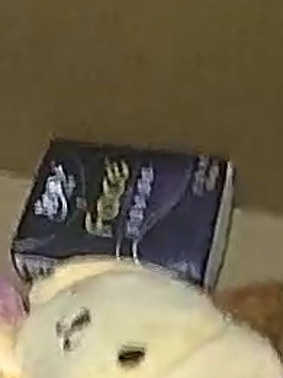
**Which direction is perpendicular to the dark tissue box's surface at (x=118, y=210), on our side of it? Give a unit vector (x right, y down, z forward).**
(-0.14, -0.57, -0.81)

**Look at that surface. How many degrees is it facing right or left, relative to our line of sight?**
11 degrees left

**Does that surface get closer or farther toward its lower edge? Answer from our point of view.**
closer

